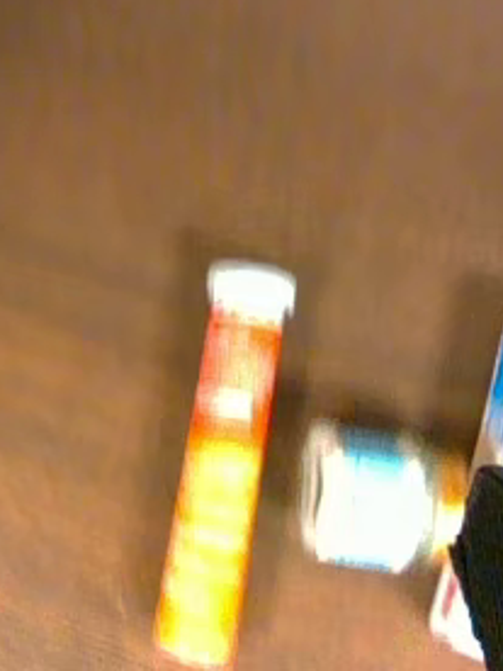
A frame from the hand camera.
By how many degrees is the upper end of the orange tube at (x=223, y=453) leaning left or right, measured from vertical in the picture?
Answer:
Right by 9°
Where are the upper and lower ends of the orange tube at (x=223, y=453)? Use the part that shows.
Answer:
(x=254, y=264) and (x=188, y=663)
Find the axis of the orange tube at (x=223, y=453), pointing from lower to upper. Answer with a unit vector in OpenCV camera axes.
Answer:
(0.16, -0.98, 0.14)
